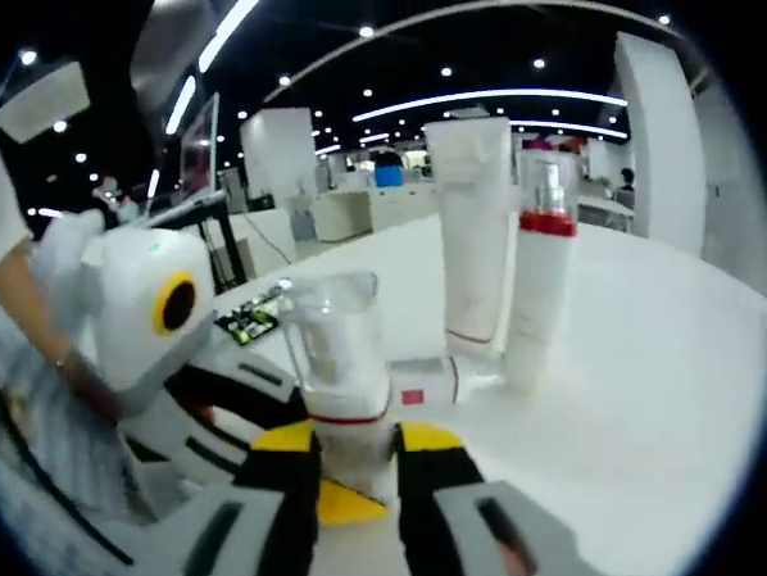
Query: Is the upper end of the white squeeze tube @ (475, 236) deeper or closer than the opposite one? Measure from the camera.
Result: Closer
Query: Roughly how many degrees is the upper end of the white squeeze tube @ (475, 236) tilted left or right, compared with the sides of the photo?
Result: 0 degrees
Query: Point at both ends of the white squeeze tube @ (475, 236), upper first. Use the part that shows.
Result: (467, 117) and (467, 356)
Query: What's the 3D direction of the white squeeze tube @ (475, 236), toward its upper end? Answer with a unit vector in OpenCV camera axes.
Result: [-0.07, -0.93, -0.35]
